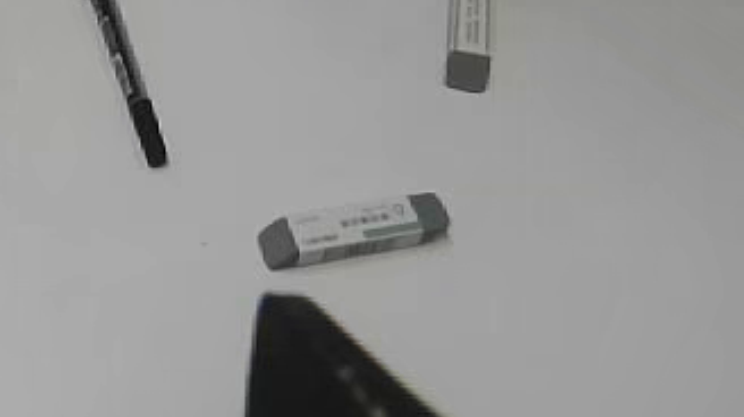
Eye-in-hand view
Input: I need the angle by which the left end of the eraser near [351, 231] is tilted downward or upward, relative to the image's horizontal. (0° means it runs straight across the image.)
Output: Down by 9 deg.
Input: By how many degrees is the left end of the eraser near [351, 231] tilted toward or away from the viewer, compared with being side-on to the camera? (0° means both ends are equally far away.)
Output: Toward by 19 deg.
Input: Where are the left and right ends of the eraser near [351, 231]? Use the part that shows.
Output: [260, 246] and [447, 216]
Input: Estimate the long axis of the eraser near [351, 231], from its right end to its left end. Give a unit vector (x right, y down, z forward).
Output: (-0.92, 0.17, -0.34)
